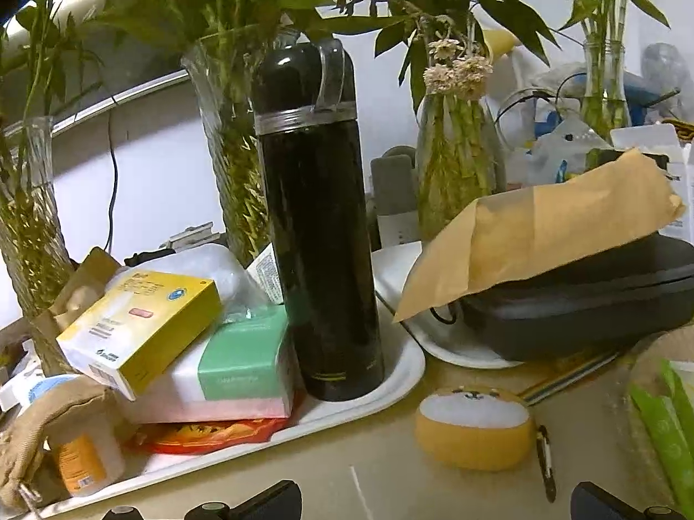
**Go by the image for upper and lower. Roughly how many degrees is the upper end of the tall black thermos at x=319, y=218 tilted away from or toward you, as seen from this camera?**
Toward by 16°

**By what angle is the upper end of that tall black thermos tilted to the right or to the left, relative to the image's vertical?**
Left by 7°

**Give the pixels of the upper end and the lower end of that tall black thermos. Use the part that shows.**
x=305, y=37 and x=347, y=401

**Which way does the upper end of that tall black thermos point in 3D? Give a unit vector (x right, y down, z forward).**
[-0.12, -0.94, -0.33]

